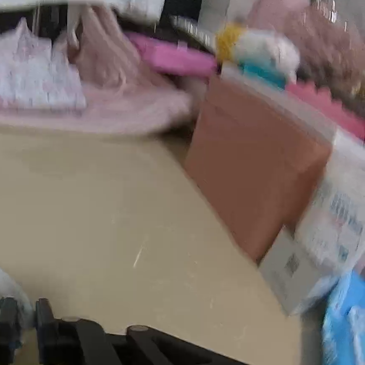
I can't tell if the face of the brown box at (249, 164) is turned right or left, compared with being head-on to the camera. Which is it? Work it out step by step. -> Normal (right, down, forward): x=-0.84, y=-0.12, z=-0.53
Result: left
